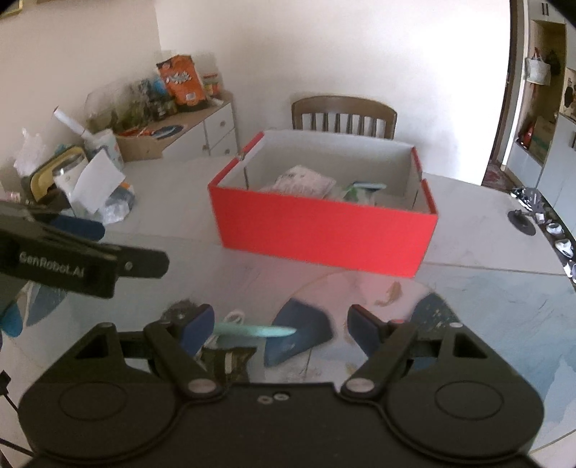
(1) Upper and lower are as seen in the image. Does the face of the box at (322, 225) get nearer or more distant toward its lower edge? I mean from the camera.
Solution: more distant
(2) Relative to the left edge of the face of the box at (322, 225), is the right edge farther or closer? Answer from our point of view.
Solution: closer
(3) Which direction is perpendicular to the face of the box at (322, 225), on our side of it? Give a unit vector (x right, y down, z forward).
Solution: [-0.26, 0.67, -0.69]
